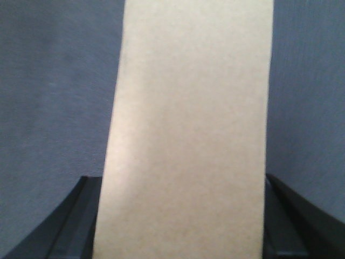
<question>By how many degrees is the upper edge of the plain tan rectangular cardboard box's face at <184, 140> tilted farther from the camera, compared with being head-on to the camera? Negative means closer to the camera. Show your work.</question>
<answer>Normal (right, down, forward): [-0.02, -0.06, -1.00]
Result: 1</answer>
